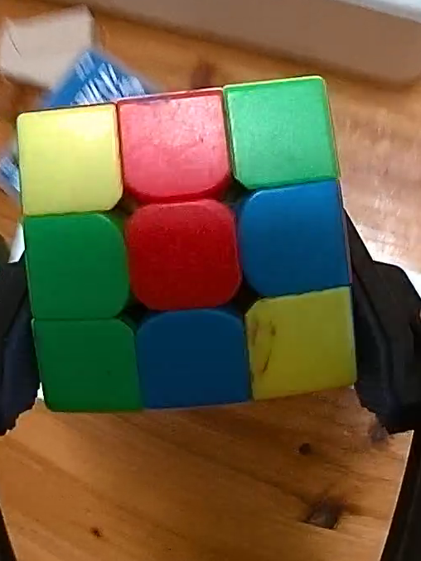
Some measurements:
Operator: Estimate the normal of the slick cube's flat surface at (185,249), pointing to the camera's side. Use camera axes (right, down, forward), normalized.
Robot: [-0.01, 0.14, -0.99]
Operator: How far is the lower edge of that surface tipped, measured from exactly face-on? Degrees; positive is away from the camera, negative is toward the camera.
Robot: 5
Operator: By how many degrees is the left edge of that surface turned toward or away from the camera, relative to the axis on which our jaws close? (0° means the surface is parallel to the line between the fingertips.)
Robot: 2 degrees away
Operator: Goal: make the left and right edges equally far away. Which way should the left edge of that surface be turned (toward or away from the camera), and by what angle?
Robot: Turn it 3 degrees toward the camera
